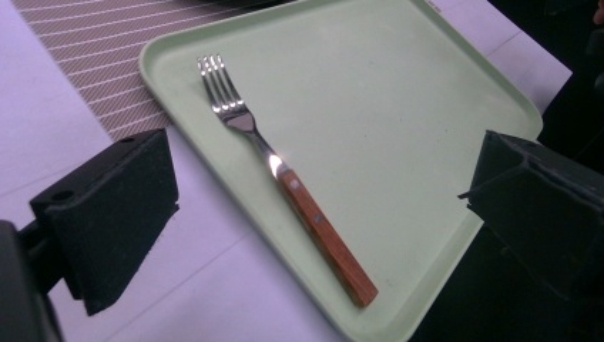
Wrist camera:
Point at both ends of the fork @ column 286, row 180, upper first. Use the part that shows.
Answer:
column 198, row 59 and column 373, row 300
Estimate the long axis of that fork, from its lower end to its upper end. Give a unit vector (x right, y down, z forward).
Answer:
x=-0.58, y=-0.77, z=0.26
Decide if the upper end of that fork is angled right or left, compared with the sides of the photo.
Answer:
Left
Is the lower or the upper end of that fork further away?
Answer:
Upper
